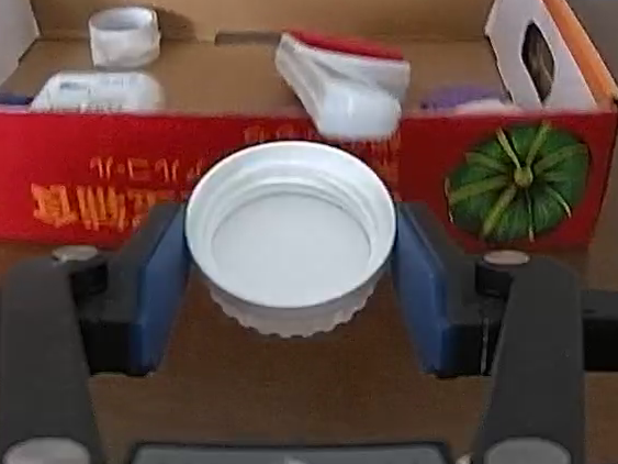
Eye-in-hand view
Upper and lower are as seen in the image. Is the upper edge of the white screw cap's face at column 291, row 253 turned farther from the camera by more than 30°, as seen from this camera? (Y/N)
Y
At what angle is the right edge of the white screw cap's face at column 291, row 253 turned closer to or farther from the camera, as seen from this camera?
farther by 2°
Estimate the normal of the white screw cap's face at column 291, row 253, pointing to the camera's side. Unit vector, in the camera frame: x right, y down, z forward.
x=0.04, y=-0.69, z=-0.73
